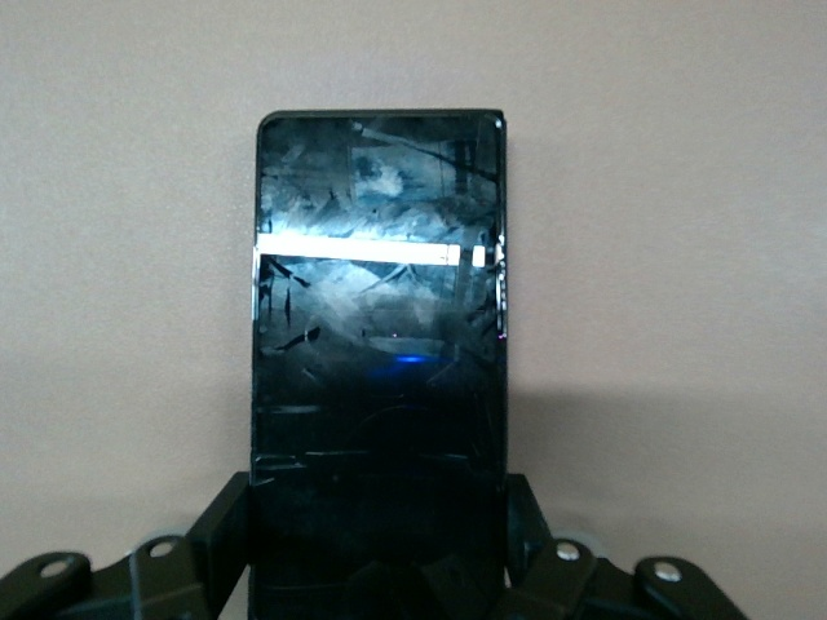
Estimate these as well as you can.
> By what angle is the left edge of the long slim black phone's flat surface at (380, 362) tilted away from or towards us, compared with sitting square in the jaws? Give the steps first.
Normal (right, down, forward): [-0.03, -0.03, -1.00]
Line between the fingertips: [1.00, -0.01, 0.00]
Result: away by 2 degrees
